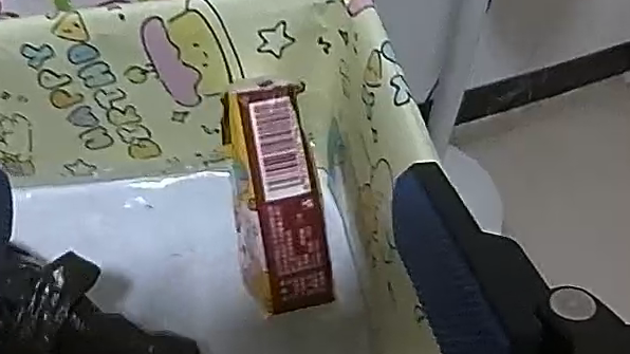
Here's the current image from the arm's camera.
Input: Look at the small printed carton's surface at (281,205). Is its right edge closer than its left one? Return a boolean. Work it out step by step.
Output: Normal (right, down, forward): [0.20, 0.14, -0.97]
Result: False
